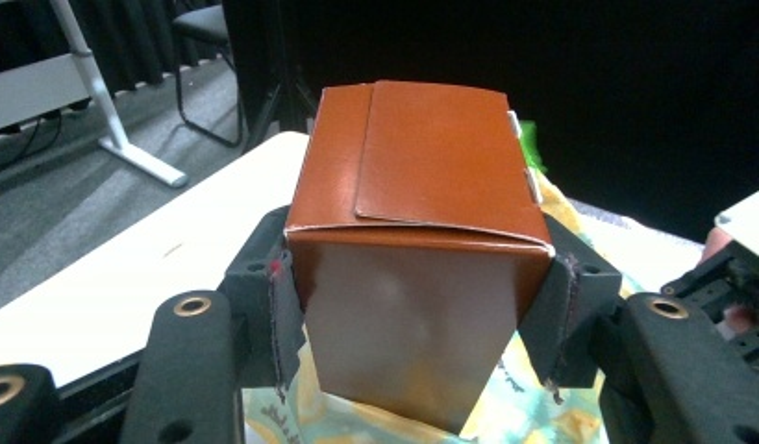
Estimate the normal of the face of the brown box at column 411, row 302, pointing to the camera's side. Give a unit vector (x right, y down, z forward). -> [-0.05, 0.66, -0.75]
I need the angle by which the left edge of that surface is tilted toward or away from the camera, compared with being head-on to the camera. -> 0°
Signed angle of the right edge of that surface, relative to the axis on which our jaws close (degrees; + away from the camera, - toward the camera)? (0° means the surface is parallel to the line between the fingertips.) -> -4
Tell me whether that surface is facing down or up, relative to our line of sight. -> down
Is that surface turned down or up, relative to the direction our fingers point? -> down
